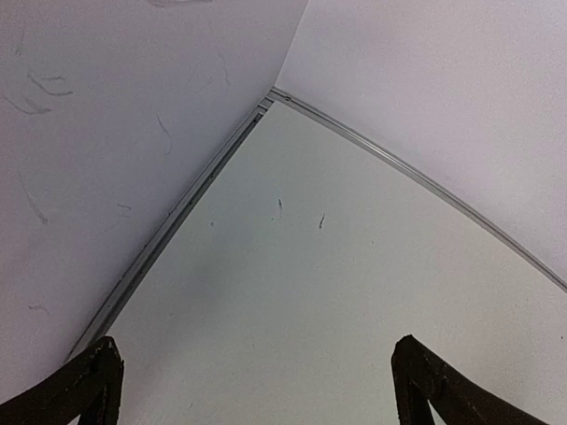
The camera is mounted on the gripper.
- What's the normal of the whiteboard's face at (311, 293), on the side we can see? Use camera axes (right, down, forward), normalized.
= [0.32, -0.50, -0.81]
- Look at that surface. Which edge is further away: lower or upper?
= The upper edge
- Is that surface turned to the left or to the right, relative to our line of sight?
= To the right
